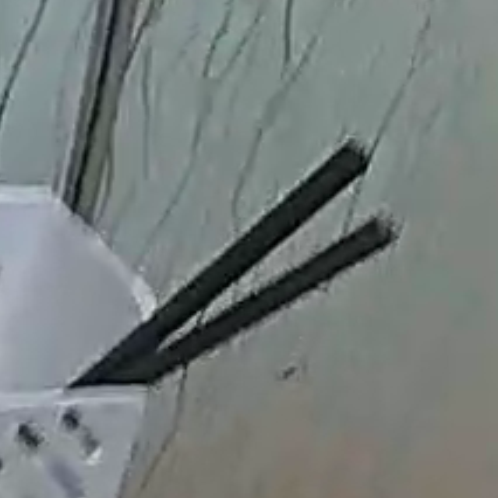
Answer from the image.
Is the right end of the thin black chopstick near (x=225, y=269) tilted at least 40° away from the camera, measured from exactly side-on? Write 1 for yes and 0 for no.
0
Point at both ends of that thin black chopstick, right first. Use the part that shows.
(x=364, y=146) and (x=83, y=390)
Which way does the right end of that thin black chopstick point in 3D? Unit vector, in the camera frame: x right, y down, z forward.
x=0.70, y=-0.59, z=-0.42
